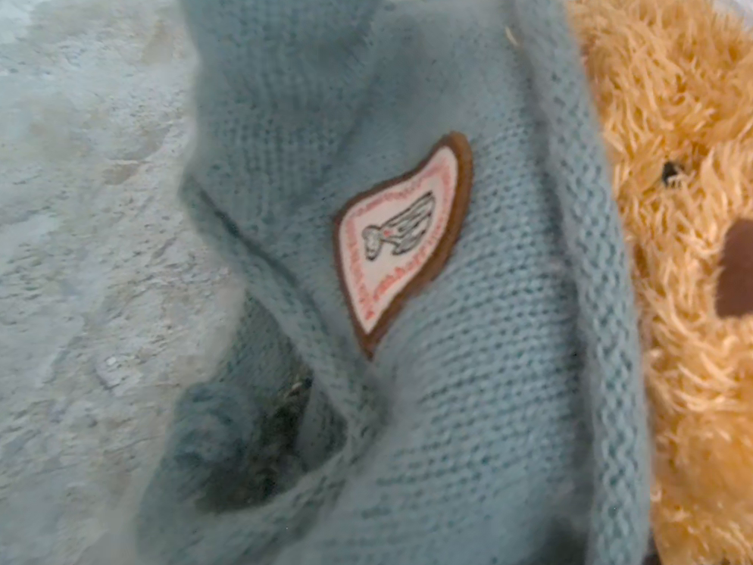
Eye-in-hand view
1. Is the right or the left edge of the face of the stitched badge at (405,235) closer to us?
the right edge
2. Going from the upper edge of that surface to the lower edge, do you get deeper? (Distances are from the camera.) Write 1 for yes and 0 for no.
0
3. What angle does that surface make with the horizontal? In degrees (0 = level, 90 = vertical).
47 deg
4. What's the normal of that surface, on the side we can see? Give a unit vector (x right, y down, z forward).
[-0.81, -0.26, -0.53]
